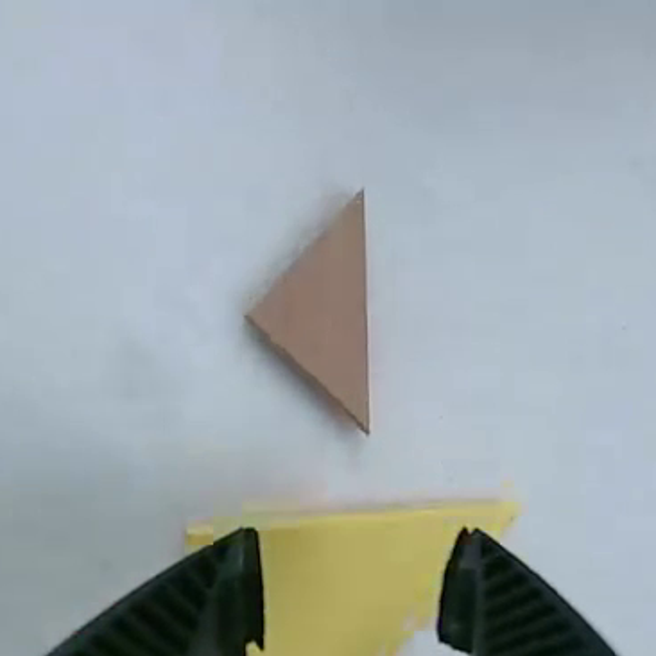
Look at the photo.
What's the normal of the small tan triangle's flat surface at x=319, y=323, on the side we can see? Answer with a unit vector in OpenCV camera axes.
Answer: (0.06, -0.13, -0.99)
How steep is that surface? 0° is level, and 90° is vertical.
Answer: 5 degrees
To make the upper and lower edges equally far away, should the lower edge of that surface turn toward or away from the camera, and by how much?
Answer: Turn it away from the camera by 8 degrees
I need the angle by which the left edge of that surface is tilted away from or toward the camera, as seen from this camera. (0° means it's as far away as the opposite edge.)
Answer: Toward by 3 degrees
